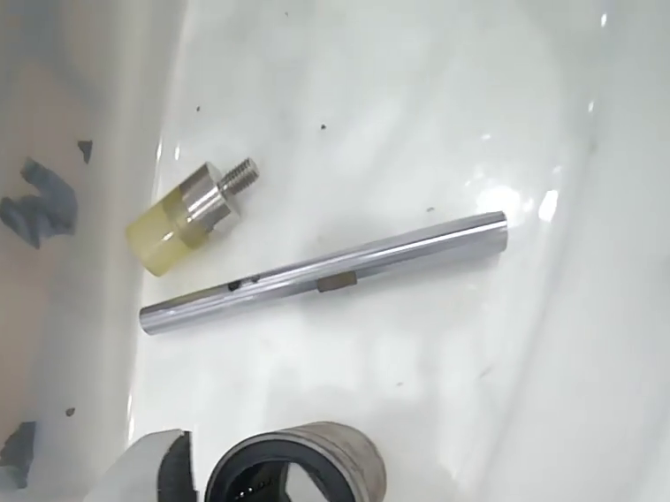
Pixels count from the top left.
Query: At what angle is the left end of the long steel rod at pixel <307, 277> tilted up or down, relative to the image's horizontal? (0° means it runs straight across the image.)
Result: down by 14°
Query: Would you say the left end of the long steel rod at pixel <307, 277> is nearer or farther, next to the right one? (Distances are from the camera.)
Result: farther
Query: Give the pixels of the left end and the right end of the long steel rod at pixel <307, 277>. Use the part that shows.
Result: <138, 322> and <508, 228>
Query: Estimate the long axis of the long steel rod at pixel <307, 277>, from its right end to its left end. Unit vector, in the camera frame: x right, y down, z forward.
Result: x=-0.97, y=0.20, z=0.10
